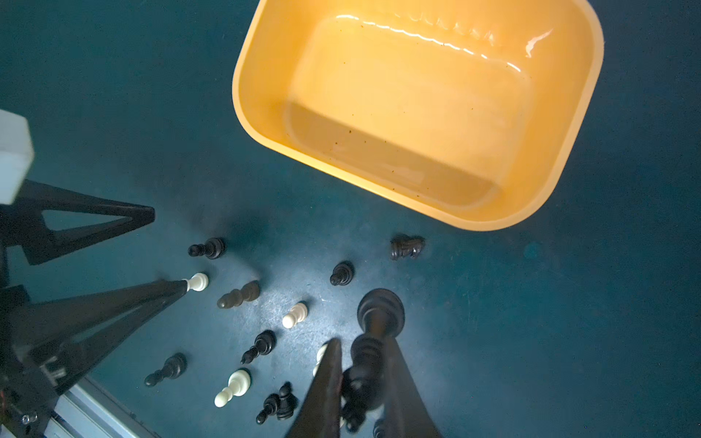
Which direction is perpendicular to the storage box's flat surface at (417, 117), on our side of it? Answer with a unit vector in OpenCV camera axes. (-0.18, -0.07, -0.98)
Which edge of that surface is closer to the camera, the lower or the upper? lower
